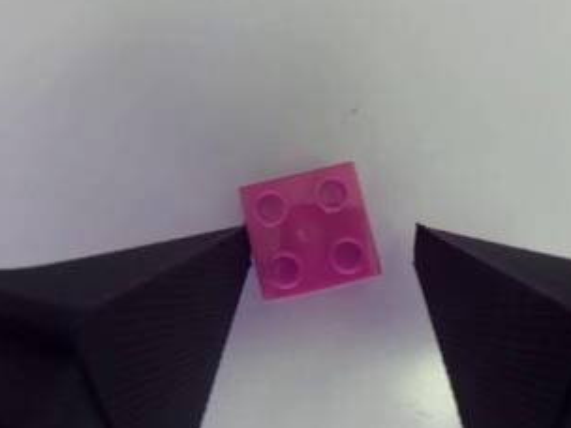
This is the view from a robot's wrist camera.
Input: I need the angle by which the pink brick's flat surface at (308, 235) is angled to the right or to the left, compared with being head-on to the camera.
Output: 4 degrees left
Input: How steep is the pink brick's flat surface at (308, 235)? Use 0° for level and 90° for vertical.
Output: 3 degrees
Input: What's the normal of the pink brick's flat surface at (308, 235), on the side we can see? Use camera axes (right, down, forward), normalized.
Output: x=-0.12, y=-0.03, z=-0.99
